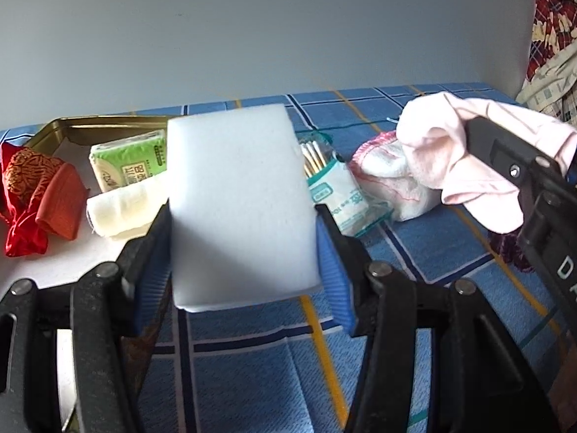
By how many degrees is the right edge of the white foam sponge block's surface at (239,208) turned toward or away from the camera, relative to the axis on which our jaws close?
Toward by 1 degree
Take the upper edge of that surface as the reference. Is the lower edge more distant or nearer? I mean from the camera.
Nearer
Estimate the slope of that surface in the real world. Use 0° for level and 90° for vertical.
25 degrees
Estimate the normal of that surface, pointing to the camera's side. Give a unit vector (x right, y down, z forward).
[0.13, -0.35, -0.93]
